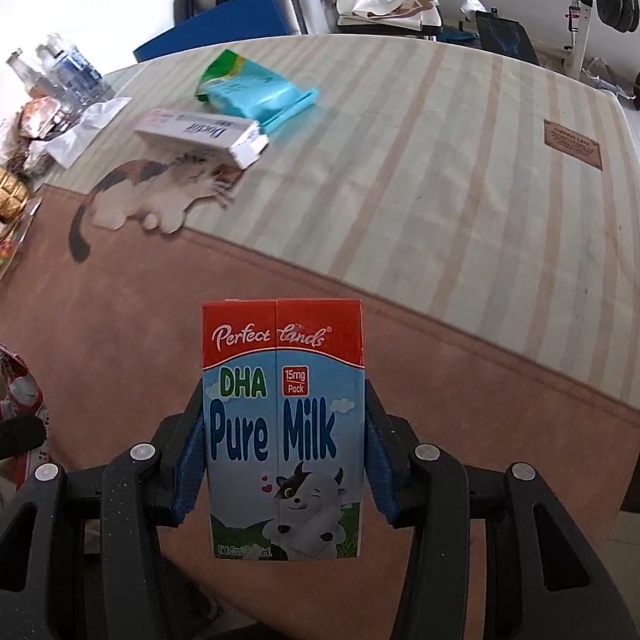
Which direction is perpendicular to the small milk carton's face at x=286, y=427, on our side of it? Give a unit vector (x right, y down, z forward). (0.07, -0.17, -0.98)
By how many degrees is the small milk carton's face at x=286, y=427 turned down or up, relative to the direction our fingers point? 28° up
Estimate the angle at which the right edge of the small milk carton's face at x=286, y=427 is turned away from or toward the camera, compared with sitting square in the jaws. 2° toward
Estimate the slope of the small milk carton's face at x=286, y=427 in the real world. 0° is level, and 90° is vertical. 18°
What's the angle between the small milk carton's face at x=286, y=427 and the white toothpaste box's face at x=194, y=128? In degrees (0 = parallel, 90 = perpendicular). 18°
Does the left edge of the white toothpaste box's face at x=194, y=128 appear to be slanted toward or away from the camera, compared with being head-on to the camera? away
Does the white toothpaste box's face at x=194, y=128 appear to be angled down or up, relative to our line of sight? up
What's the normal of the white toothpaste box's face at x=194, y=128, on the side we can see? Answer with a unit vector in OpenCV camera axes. (-0.21, -0.30, -0.93)
